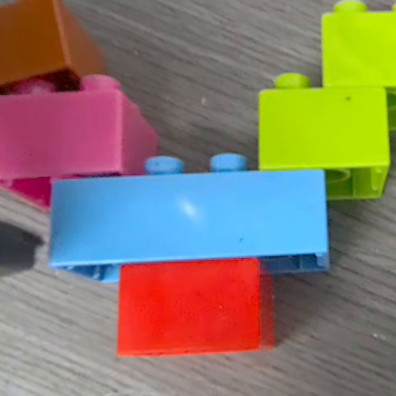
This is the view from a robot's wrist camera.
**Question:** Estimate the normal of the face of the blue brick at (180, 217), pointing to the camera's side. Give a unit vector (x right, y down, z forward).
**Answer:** (-0.24, -0.23, -0.94)

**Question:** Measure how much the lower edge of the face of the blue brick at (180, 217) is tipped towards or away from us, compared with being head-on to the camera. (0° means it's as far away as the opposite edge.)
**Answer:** 12° towards us

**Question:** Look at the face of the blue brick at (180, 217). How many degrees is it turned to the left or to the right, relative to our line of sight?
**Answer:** 16° to the left

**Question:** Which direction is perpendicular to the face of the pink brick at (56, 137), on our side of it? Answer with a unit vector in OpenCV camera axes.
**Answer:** (-0.28, -0.17, -0.95)

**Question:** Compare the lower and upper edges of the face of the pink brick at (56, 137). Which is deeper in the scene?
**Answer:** The upper edge

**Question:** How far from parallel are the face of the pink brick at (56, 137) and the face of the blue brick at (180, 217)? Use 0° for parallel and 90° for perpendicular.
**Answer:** 4°

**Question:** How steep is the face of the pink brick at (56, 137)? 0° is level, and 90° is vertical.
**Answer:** 4°

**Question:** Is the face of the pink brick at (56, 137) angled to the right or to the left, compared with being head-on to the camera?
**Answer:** To the left

